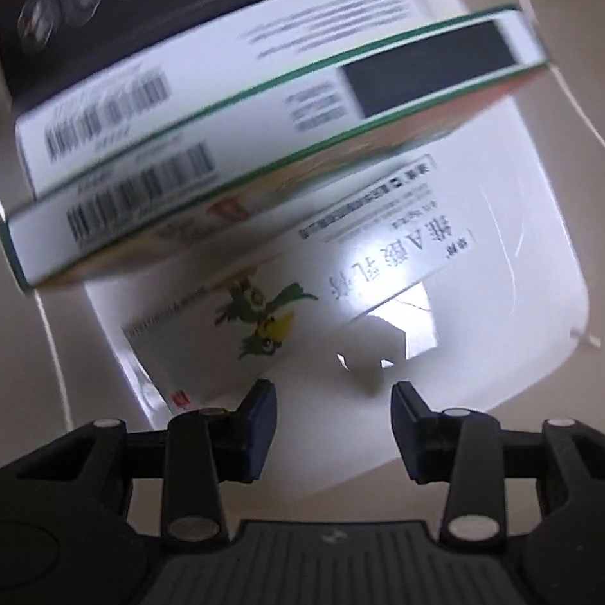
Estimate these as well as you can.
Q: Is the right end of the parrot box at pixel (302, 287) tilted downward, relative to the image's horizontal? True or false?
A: false
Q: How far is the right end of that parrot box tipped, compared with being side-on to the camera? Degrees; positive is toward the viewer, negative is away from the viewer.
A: 0
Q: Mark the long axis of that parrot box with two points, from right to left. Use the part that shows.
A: (456, 195) and (149, 379)
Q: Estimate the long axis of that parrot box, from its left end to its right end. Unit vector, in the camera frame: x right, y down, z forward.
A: (0.86, -0.51, -0.01)
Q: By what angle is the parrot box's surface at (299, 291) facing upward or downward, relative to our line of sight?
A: 5 degrees downward
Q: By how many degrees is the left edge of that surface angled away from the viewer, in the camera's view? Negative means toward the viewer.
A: -3
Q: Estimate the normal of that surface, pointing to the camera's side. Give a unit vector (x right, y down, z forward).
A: (0.05, 0.11, -0.99)
